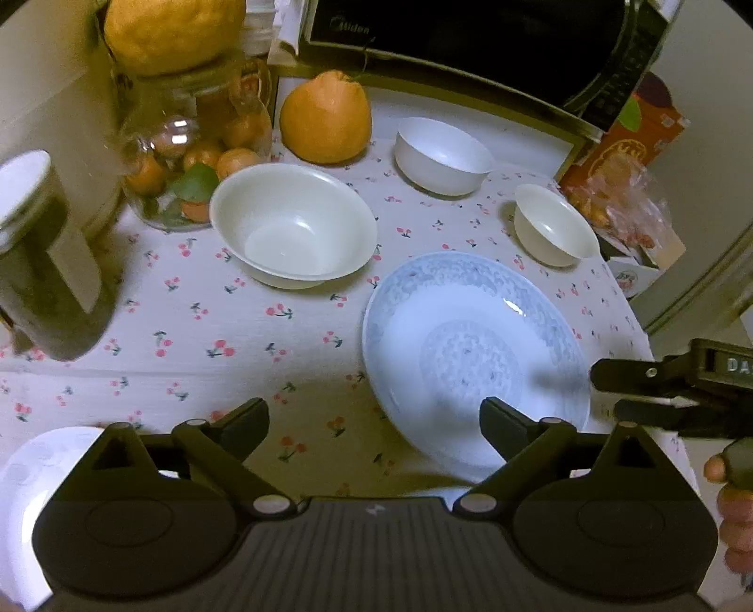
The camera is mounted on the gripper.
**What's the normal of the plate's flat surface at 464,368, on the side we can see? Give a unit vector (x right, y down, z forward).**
[0.26, -0.55, -0.79]

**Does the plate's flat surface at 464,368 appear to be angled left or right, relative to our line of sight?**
Right.

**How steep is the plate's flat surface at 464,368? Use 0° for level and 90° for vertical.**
1°.

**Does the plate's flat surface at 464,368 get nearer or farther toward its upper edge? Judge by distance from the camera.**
Farther.

